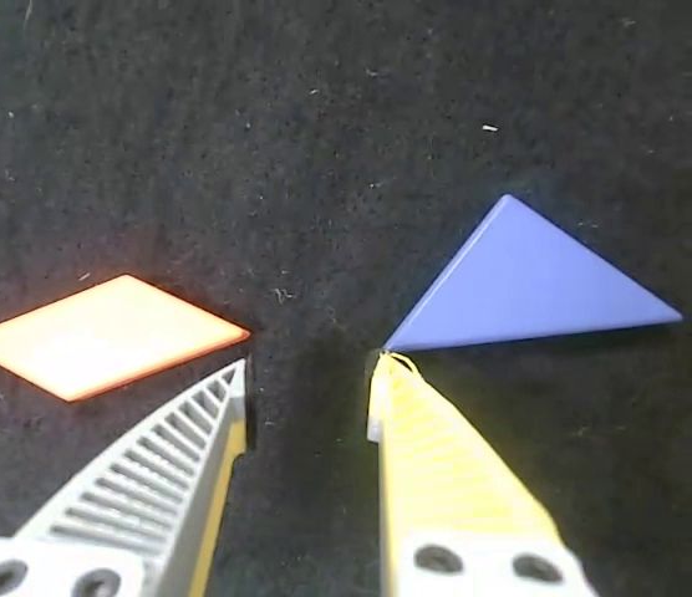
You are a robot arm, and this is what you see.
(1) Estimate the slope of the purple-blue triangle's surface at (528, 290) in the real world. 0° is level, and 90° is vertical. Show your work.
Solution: Normal (right, down, forward): x=-0.02, y=-0.08, z=-1.00
Up: x=-0.06, y=-0.08, z=-1.00
Result: 2 degrees
